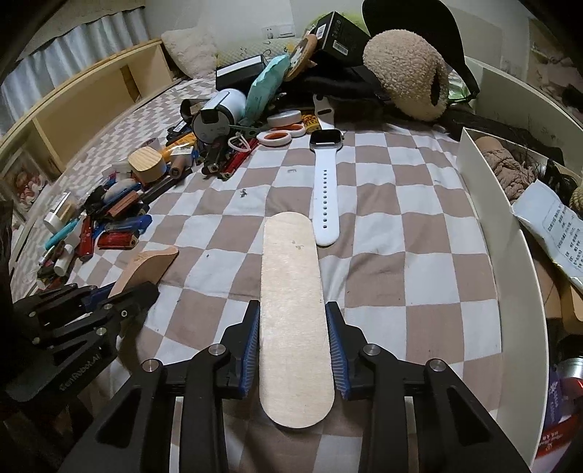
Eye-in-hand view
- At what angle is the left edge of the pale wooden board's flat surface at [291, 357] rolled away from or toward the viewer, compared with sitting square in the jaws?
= Away by 2 deg
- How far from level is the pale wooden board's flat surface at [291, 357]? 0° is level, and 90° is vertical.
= 7 deg
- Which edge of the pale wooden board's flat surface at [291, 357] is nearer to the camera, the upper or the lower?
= Lower
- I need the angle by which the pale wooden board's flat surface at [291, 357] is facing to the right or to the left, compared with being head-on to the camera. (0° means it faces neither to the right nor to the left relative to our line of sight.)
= Left by 3 deg
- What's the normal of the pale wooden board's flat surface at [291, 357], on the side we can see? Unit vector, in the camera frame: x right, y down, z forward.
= (-0.04, -0.67, -0.74)
